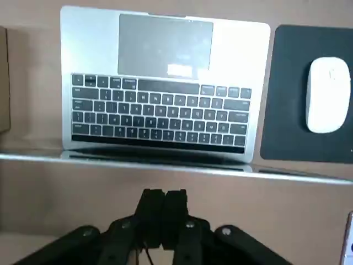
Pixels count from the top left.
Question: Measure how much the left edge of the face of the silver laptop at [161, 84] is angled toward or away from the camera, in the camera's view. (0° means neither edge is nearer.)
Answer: 4 deg away

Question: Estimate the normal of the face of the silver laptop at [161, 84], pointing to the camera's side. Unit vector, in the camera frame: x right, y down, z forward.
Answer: (0.00, 0.17, -0.99)

